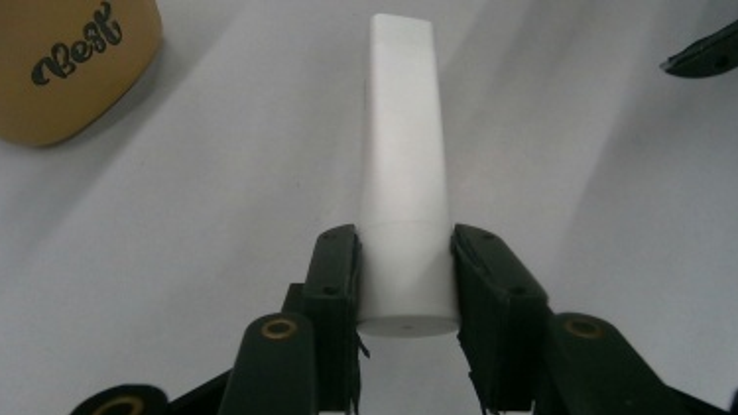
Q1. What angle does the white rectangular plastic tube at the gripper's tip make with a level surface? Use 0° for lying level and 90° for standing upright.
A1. 4 degrees

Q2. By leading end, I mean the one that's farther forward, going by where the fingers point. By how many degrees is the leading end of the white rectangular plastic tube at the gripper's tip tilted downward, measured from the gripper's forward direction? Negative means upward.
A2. -53

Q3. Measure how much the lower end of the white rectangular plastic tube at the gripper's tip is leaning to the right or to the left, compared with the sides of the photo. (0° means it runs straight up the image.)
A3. 0 degrees

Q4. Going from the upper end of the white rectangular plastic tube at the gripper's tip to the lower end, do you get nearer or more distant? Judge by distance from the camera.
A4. nearer

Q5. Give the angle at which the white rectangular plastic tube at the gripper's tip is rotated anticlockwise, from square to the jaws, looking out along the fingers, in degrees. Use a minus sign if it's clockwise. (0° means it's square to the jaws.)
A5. -3

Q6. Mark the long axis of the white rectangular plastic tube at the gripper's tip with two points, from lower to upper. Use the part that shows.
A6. [404, 337] and [406, 12]

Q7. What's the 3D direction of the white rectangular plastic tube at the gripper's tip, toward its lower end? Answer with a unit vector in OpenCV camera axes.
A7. (-0.03, 0.92, -0.39)

